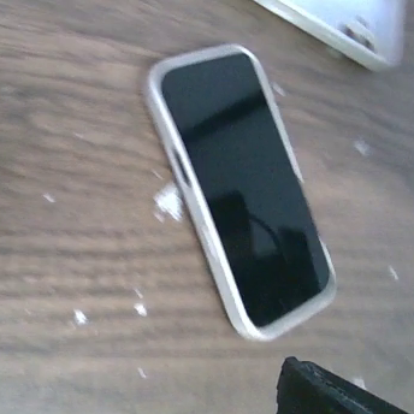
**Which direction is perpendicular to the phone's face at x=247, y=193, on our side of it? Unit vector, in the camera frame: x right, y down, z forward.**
[0.63, -0.16, -0.76]

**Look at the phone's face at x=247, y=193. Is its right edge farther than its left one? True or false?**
true

